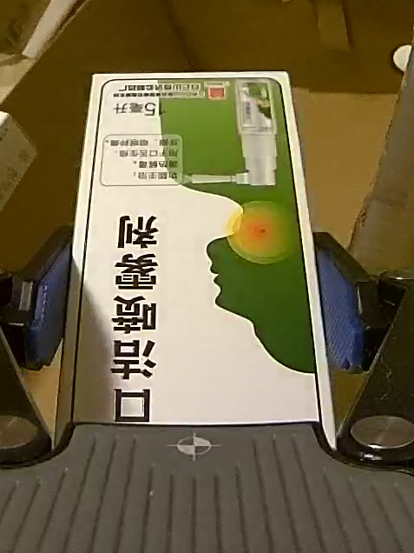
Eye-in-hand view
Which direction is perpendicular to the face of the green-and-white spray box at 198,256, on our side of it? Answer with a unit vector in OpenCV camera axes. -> [0.00, -0.47, -0.89]
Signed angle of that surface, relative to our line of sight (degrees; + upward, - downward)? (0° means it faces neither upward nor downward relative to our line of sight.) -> 29
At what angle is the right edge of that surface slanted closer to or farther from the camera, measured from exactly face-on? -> Closer by 1 degree
